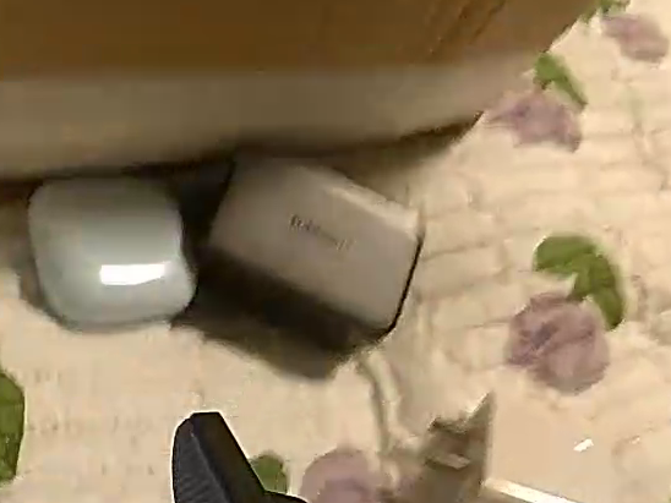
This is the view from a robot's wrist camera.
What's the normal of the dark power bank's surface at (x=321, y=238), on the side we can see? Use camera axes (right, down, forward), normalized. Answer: x=0.35, y=-0.31, z=-0.88
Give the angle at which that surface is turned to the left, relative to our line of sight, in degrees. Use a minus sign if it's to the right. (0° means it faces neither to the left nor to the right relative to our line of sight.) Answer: -21
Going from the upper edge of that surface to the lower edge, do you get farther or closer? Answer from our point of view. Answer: closer
